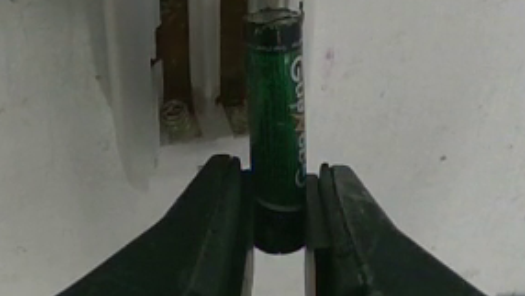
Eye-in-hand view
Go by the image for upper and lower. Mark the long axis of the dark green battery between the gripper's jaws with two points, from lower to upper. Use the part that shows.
(283, 254) and (272, 7)
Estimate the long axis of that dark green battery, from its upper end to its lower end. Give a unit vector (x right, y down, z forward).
(0.05, 0.91, 0.42)
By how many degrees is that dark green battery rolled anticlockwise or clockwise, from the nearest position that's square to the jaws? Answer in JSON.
{"direction": "anticlockwise", "degrees": 2}
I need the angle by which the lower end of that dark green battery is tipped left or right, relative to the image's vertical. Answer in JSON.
{"direction": "right", "degrees": 3}
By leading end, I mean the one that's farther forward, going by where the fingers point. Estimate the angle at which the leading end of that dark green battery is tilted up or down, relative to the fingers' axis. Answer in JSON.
{"direction": "up", "degrees": 59}
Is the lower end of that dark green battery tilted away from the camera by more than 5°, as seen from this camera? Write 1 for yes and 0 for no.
1
